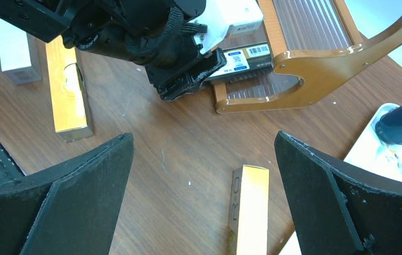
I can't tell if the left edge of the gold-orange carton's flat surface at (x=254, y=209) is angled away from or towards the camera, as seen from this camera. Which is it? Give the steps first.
Normal (right, down, forward): (0.14, -0.31, -0.94)
Result: towards the camera
